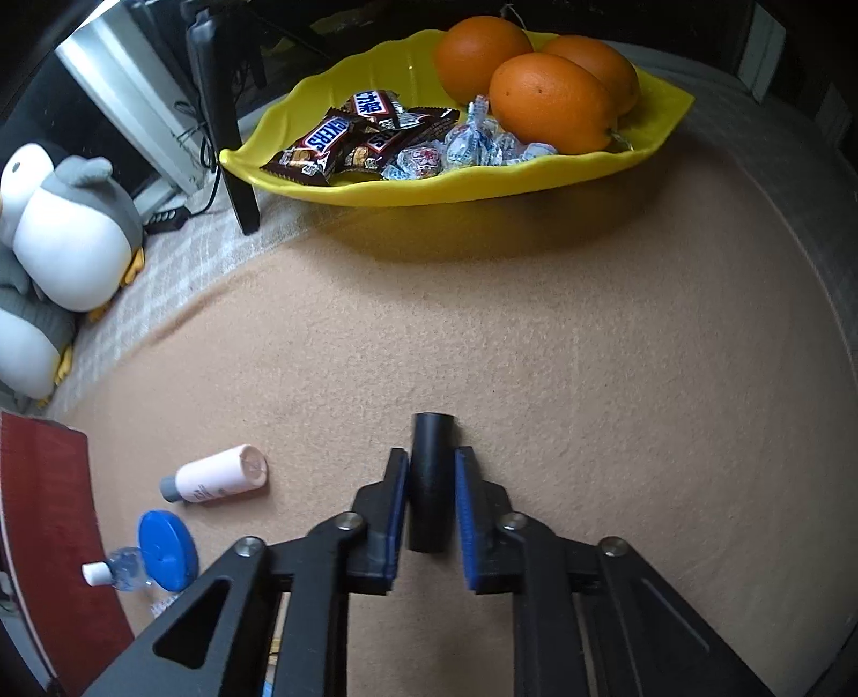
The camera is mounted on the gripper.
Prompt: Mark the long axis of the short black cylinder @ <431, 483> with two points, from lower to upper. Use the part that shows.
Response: <432, 554> and <431, 412>

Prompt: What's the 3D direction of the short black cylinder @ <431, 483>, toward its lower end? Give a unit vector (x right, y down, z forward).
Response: x=0.01, y=0.96, z=-0.27

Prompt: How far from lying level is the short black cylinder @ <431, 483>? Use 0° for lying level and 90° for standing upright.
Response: 5°

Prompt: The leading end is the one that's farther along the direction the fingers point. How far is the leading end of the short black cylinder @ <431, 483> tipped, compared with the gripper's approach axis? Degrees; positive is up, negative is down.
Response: 64

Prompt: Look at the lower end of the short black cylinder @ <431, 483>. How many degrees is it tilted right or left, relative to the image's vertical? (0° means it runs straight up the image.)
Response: 1° right

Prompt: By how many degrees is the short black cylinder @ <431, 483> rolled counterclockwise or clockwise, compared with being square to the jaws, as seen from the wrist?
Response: 1° counterclockwise

